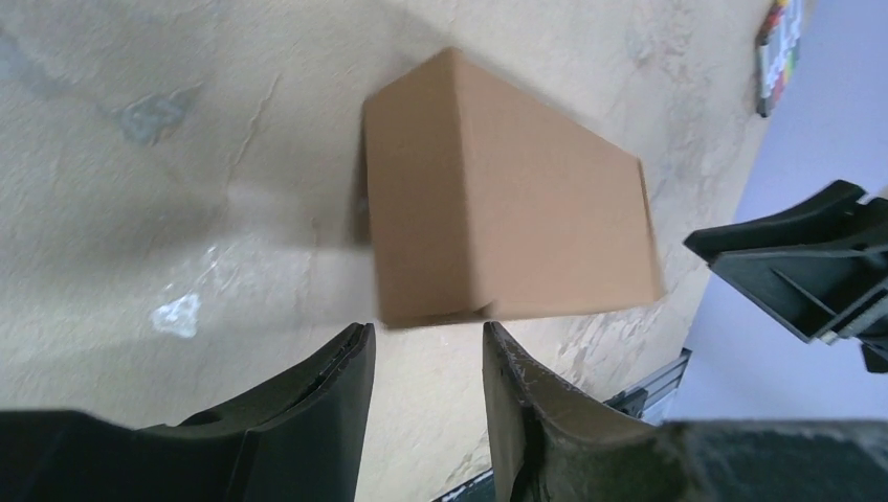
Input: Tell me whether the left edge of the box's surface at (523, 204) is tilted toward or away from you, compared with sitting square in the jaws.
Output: toward me
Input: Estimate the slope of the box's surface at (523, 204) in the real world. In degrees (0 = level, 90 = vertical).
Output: 28 deg
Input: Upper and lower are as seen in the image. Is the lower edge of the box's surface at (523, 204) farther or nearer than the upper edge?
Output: nearer
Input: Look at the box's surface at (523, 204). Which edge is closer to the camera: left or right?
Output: the left edge
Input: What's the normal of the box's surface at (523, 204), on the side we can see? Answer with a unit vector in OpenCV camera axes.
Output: [0.73, -0.16, -0.67]
